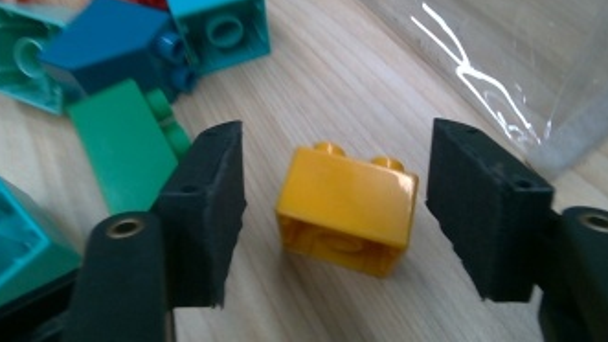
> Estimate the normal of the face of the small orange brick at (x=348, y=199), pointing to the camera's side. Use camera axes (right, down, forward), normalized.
[-0.02, -0.43, -0.90]
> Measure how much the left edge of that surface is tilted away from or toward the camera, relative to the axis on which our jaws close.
2 degrees away
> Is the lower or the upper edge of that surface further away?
Upper
